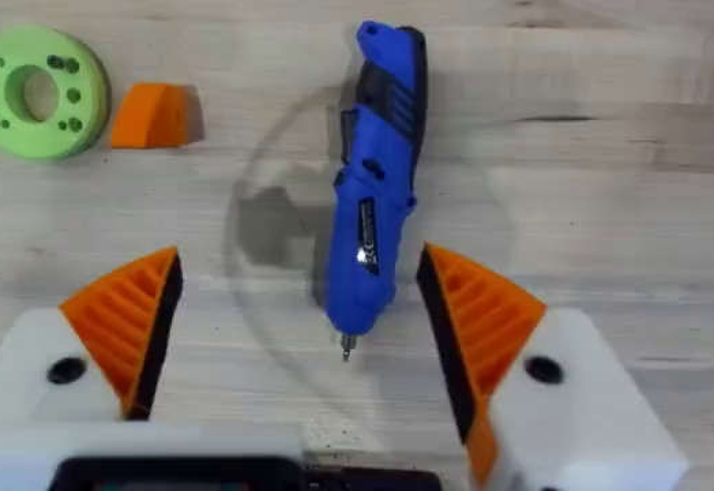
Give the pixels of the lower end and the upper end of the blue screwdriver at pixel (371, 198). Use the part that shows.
(344, 360) and (400, 23)
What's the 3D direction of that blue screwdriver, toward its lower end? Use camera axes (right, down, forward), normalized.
x=-0.16, y=0.98, z=0.15
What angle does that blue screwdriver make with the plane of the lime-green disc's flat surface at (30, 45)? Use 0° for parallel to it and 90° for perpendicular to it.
3 deg
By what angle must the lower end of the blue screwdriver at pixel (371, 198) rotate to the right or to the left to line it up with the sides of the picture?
turn it right by 9 deg
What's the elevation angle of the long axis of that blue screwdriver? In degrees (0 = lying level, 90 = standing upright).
3 deg
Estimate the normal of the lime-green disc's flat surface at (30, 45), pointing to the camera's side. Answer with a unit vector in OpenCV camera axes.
x=0.07, y=0.21, z=-0.97
